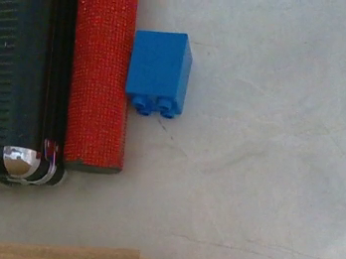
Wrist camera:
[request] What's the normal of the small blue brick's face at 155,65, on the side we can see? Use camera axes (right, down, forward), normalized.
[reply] (-0.14, -0.27, -0.95)
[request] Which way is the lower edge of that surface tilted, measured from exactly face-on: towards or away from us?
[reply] Towards
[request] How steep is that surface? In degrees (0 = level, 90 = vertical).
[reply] 1 deg
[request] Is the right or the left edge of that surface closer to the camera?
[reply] The right edge
